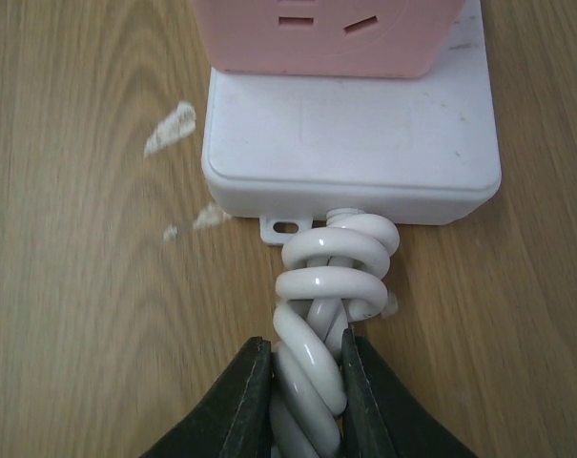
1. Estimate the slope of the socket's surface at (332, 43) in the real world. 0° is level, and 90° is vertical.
88°
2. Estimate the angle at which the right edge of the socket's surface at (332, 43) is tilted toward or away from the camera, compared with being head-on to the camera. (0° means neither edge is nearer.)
toward the camera by 3°
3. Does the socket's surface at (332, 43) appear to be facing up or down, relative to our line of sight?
down
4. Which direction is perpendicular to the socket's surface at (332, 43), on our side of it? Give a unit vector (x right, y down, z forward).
x=-0.07, y=0.97, z=-0.22
